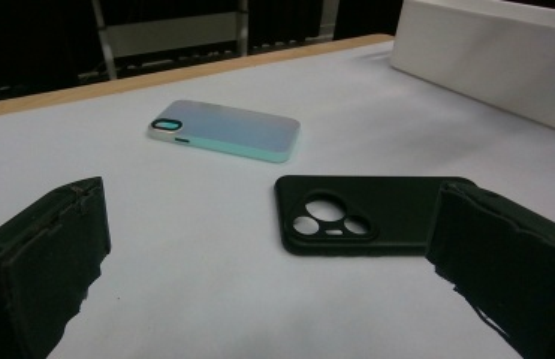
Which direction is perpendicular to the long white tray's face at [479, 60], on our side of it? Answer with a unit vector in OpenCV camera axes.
[-0.79, 0.36, -0.50]
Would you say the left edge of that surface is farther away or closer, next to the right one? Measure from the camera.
farther away
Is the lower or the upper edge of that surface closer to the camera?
upper
